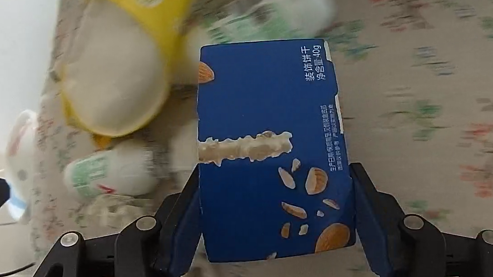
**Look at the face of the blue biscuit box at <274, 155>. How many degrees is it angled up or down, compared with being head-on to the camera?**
6 degrees up

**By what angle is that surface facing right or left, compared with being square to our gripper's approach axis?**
6 degrees right

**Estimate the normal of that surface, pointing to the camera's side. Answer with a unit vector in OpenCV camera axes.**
[-0.03, -0.17, -0.99]

